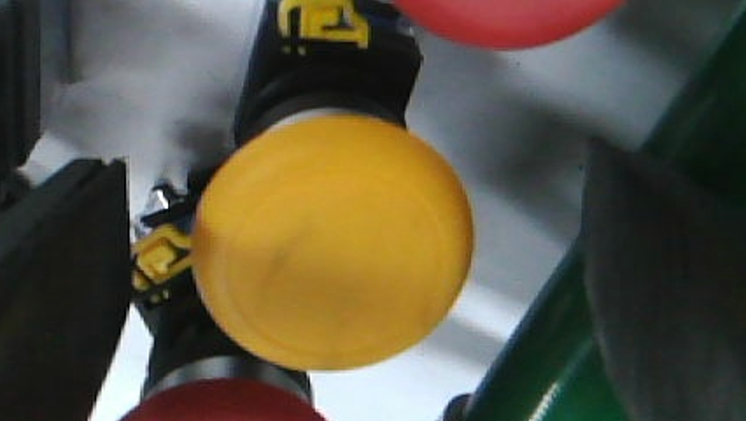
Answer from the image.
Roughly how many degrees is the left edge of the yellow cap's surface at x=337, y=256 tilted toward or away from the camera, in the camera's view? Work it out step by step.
Normal (right, down, forward): x=0.10, y=0.51, z=-0.86
Result: Toward the camera by 4 degrees.
